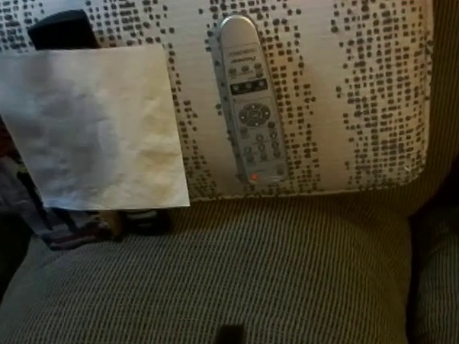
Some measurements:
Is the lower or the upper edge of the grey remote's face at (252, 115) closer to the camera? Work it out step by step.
Normal (right, down, forward): [-0.04, 0.46, -0.89]
Result: Upper

